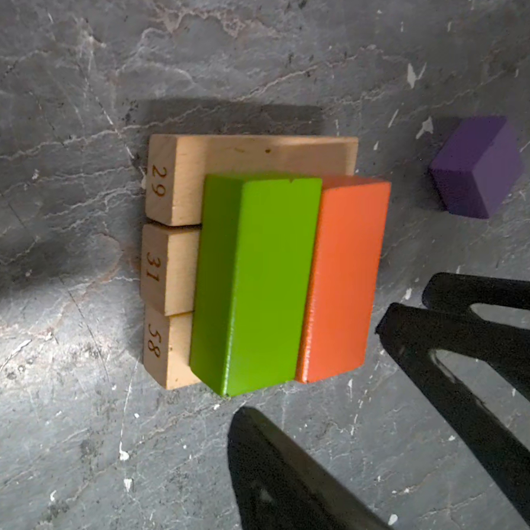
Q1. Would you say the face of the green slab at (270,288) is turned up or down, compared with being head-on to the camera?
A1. Down

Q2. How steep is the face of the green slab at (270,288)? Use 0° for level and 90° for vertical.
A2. 1 degree

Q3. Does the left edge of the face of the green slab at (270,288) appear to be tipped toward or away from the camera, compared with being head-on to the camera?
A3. Toward the camera

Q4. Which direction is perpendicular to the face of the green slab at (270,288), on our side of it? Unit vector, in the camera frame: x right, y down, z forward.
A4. (0.72, 0.28, -0.64)

